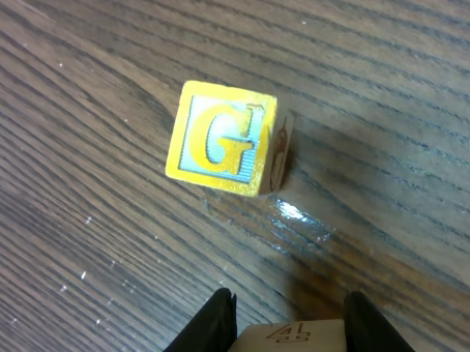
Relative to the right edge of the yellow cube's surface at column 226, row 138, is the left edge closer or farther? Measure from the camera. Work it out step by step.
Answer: Normal (right, down, forward): [-0.31, -0.03, -0.95]
Result: Farther.
